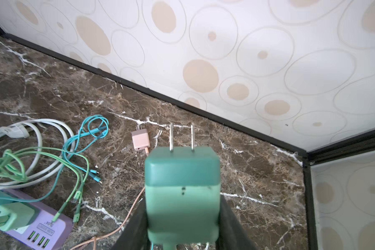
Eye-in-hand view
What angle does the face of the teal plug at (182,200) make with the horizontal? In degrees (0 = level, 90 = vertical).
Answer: 30 degrees
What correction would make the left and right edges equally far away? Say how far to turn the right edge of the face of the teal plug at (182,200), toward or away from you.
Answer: turn it 2 degrees toward me
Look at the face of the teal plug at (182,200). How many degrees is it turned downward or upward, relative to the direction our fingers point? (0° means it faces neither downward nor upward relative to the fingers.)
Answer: 25 degrees upward
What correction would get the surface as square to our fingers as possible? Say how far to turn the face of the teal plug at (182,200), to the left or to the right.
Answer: turn it 1 degree to the left
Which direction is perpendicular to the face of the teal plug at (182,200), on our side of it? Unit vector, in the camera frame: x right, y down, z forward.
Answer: (0.06, 0.04, -1.00)
